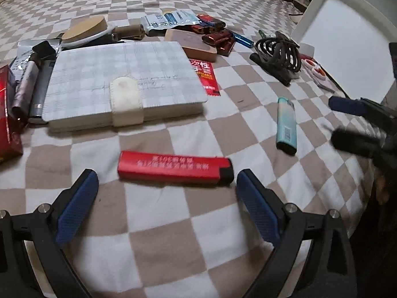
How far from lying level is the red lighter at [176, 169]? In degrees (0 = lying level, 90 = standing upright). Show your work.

Ends: right [234, 172]; left [117, 163]
Axis, left to right (right, down, forward): x=0.97, y=0.08, z=0.21
Up: x=0.25, y=-0.51, z=-0.82
Result: 2 deg

